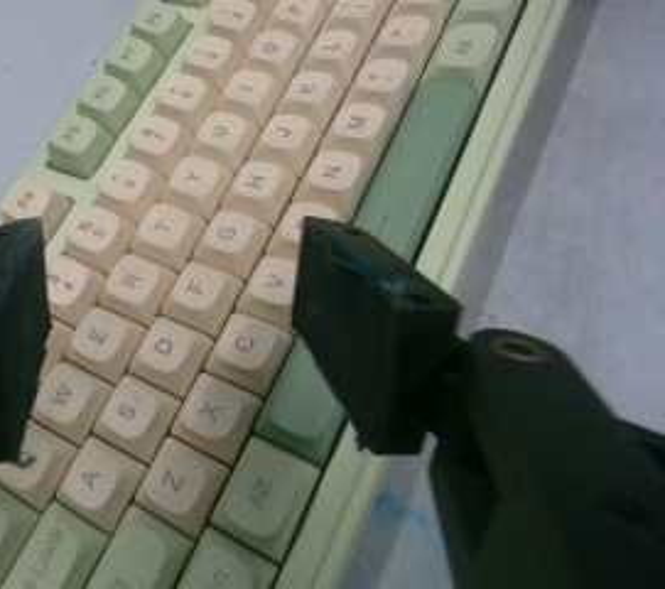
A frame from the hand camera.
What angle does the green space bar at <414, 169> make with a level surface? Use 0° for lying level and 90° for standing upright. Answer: 1°
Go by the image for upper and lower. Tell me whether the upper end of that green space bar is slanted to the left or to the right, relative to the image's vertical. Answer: To the right
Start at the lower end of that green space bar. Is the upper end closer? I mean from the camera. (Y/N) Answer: N
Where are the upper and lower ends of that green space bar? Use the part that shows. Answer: <456, 80> and <377, 248>
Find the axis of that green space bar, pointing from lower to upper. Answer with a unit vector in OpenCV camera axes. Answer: [0.38, -0.82, 0.43]
